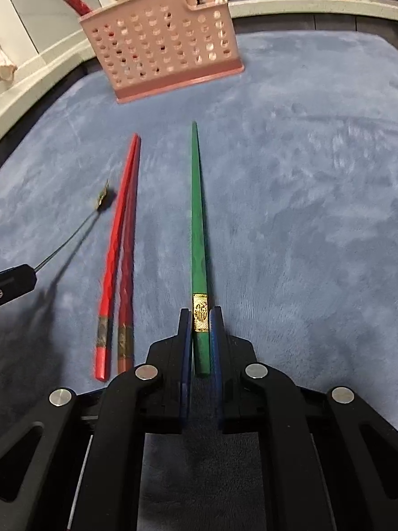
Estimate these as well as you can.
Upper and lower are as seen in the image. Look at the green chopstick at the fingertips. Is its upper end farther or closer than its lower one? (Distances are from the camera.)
Farther
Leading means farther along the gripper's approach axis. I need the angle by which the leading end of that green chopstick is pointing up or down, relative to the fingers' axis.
Up by 34°
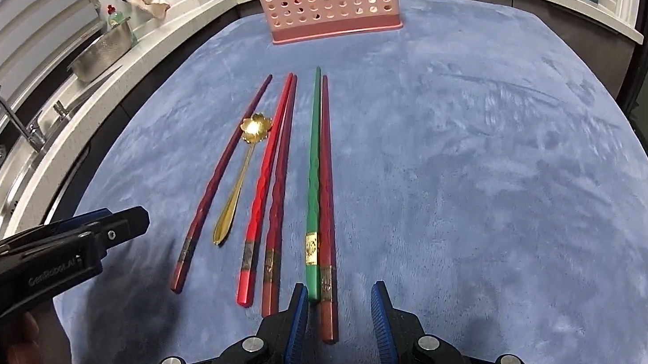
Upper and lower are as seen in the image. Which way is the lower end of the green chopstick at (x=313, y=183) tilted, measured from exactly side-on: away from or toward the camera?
Toward
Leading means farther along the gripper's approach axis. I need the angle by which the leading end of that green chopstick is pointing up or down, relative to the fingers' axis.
Up by 44°
